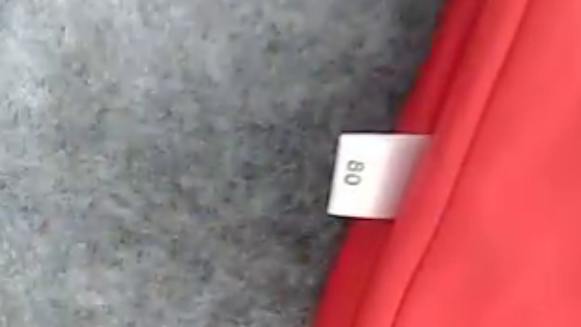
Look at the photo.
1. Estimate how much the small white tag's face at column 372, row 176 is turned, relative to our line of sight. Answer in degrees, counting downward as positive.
8
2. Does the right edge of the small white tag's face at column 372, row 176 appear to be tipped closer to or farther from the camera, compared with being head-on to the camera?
Farther.
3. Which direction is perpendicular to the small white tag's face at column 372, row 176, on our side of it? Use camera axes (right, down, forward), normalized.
(0.27, 0.11, -0.96)
